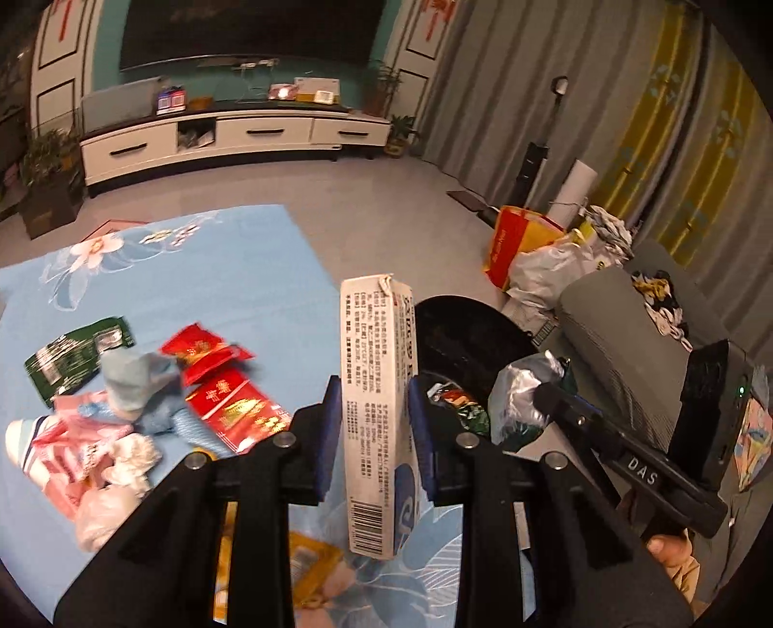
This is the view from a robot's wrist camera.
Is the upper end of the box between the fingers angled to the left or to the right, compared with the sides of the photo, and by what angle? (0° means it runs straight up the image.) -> To the left by 1 degree
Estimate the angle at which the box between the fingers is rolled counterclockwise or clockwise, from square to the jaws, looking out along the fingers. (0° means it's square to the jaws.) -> Counterclockwise by 1 degree
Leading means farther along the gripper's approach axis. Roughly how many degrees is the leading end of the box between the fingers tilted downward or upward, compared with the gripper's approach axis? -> Upward by 69 degrees
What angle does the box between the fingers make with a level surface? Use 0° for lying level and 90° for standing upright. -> 36 degrees
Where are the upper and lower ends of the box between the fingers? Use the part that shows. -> (x=376, y=275) and (x=380, y=559)
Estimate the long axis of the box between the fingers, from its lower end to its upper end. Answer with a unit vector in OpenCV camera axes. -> [-0.02, -1.00, 0.09]
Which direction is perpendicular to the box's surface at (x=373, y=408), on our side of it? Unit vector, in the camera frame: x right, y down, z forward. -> [-0.37, -0.07, -0.93]
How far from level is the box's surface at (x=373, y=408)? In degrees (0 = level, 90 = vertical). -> 54 degrees
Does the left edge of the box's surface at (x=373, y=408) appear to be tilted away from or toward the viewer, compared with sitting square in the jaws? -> Away from the viewer
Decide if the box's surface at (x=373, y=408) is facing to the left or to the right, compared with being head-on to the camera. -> To the left
